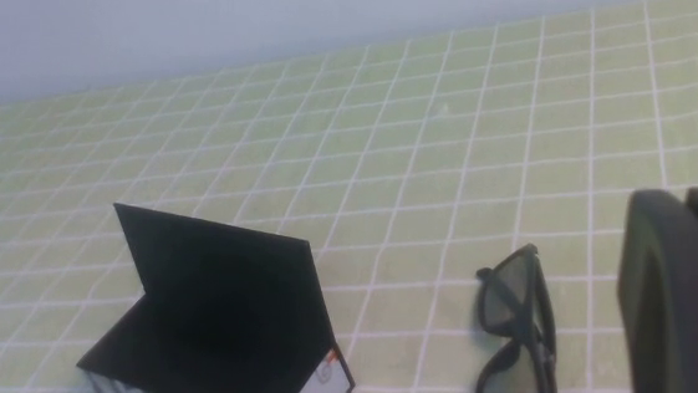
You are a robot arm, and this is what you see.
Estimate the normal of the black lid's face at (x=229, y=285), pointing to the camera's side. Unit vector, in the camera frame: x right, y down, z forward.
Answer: (-0.51, 0.52, -0.68)
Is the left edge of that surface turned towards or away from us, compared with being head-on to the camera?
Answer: away
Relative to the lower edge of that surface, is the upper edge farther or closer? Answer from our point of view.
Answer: closer
